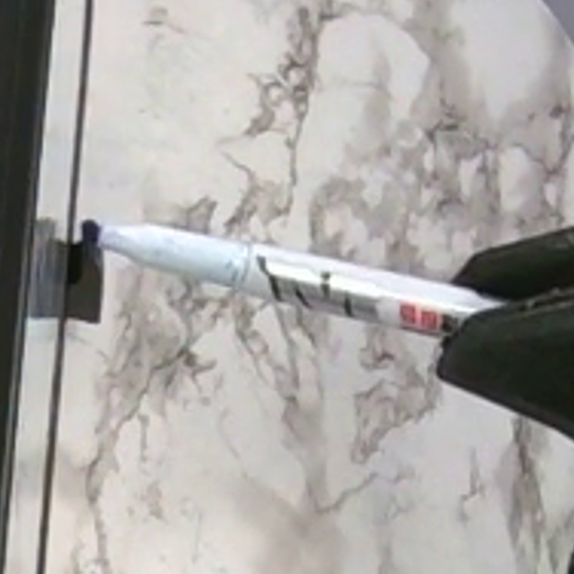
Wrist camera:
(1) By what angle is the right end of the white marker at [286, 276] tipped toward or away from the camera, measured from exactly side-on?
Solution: 8° away from the camera
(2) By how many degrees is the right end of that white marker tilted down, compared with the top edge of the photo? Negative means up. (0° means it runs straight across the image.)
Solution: 13
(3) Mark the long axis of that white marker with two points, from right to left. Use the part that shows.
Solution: [492, 323] and [85, 232]
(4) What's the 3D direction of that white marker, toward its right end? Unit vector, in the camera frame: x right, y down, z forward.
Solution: [0.96, 0.23, 0.14]
